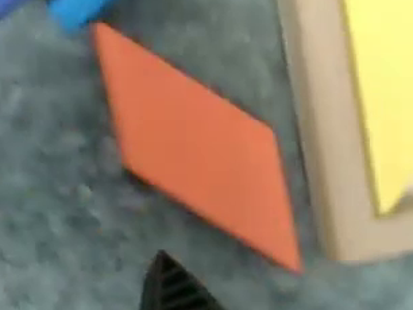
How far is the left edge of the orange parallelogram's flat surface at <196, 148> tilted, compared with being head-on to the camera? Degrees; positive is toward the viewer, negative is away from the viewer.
18
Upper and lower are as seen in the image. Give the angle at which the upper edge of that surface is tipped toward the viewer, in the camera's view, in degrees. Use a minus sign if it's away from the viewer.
-1
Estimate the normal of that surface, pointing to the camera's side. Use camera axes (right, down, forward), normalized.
(0.32, -0.01, -0.95)
